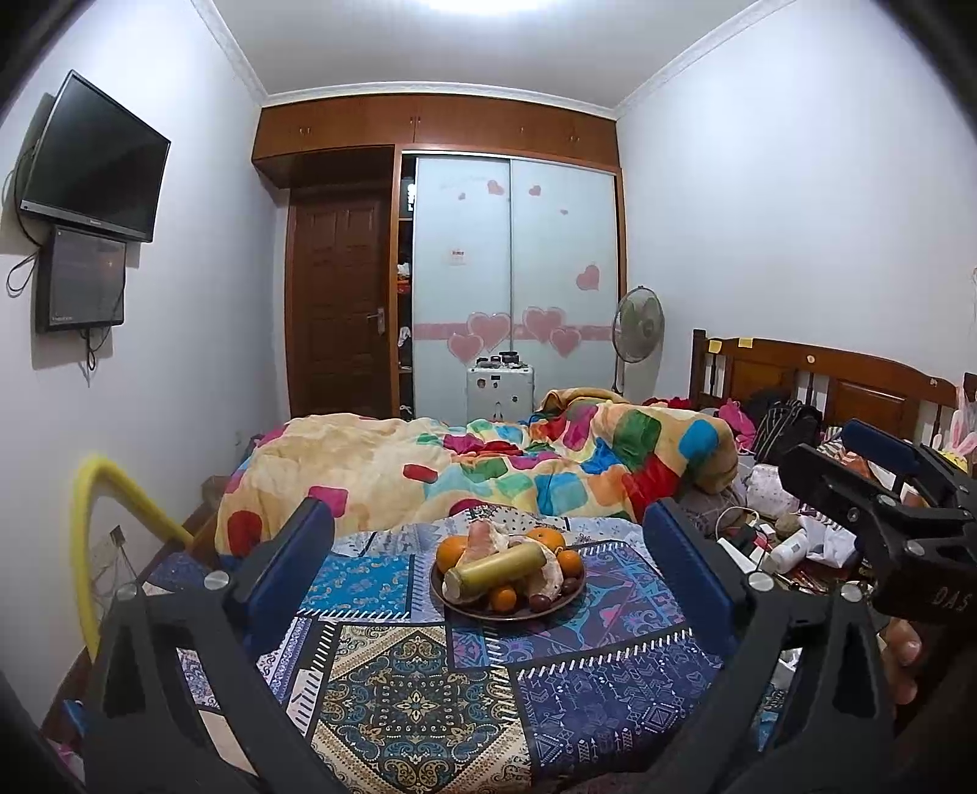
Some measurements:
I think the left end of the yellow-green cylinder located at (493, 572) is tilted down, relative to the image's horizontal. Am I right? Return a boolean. True
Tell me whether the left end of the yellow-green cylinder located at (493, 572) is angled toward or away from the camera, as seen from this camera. Toward.
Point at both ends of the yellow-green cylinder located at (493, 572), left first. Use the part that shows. (443, 591) and (543, 550)
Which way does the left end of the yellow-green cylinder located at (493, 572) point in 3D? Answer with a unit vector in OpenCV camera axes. (-0.89, 0.22, -0.40)
